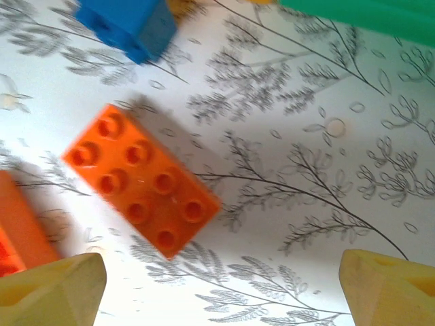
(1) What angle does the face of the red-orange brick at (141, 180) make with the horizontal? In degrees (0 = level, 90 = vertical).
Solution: 3°
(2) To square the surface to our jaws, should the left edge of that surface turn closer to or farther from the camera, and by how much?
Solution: turn it closer to the camera by 1°
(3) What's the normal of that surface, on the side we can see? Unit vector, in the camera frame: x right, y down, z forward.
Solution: x=-0.03, y=-0.01, z=-1.00
